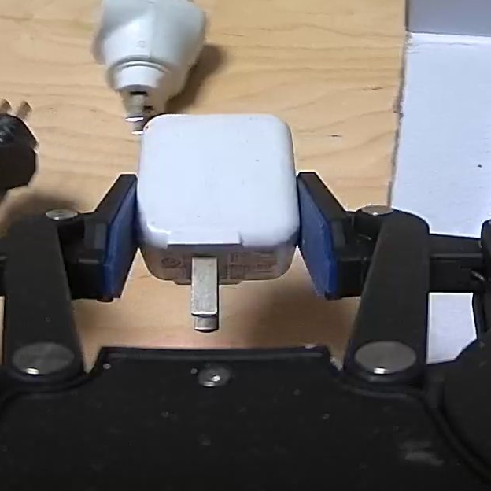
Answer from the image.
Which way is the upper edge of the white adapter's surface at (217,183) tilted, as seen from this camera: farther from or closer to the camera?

farther

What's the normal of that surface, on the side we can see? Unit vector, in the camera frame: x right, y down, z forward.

x=0.03, y=-0.48, z=-0.88

